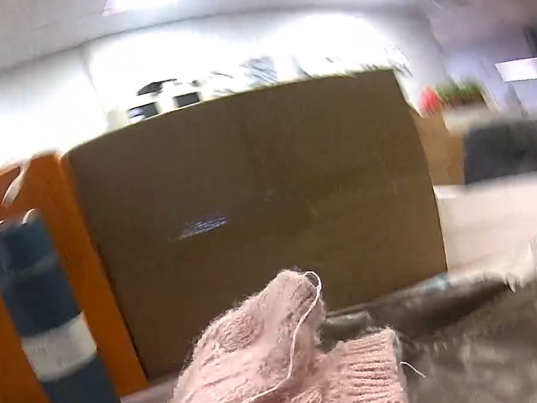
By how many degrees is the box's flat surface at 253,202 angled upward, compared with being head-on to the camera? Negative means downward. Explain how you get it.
Normal (right, down, forward): (0.27, -0.03, -0.96)
Result: 2
